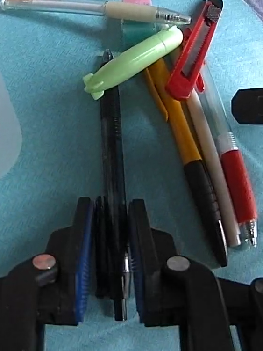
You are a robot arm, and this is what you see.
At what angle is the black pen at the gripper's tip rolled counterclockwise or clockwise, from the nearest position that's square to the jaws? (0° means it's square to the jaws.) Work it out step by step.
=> Ends: upper 110,87; lower 120,320
Axis, lower to upper (right, down, forward): (-0.07, -0.94, 0.34)
Fingers: (-0.06, -0.40, 0.92)
Result: CCW by 3 degrees
